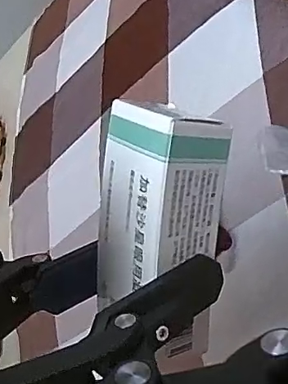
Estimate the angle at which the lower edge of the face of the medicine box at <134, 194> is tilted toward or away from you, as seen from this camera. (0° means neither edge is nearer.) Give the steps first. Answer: Normal (right, down, forward): x=-0.78, y=0.04, z=-0.63
Result: 4° away from me
